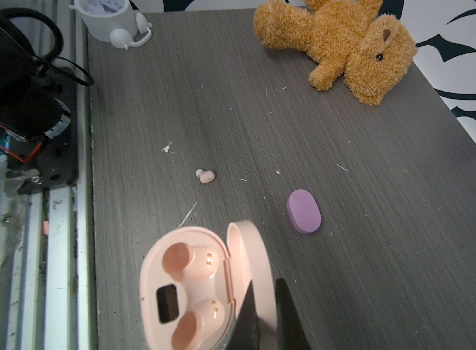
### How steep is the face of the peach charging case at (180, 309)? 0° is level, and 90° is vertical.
24°

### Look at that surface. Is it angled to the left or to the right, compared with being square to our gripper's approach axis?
To the right

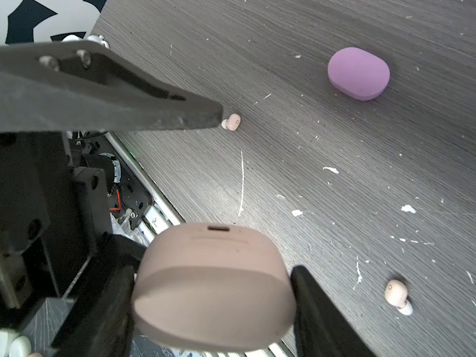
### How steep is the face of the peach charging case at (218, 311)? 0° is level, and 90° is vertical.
36°

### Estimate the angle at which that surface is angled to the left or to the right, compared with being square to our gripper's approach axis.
0°

